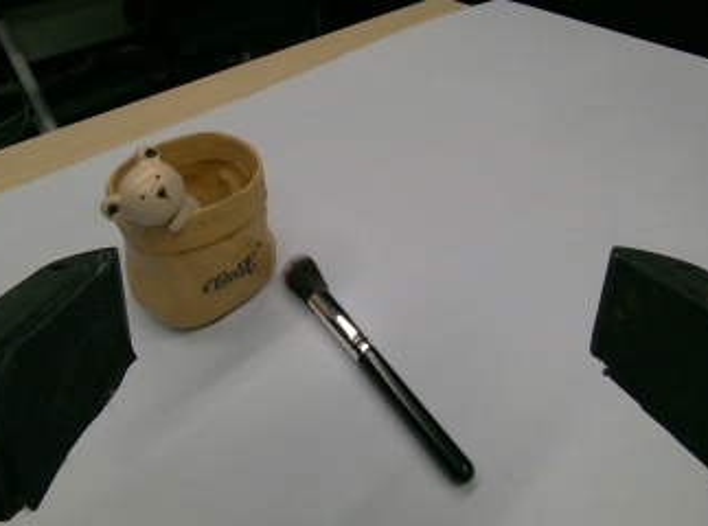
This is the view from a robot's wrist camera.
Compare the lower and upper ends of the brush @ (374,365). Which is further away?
Upper.
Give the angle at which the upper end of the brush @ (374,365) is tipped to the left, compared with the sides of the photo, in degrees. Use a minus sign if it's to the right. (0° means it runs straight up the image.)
40
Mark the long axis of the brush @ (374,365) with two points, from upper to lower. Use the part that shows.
(289,262) and (471,480)
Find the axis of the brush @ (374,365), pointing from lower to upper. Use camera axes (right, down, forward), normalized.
(-0.58, -0.60, 0.56)
